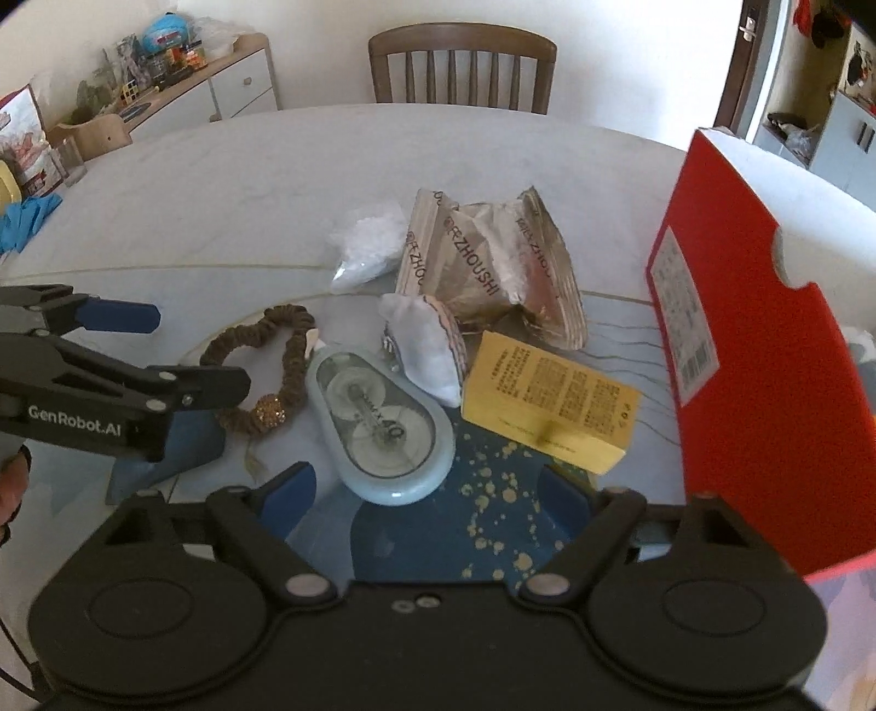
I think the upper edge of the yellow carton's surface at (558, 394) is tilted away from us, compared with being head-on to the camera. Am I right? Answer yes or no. Yes.
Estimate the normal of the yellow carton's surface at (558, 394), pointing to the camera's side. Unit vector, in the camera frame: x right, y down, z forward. [-0.04, -0.52, -0.85]
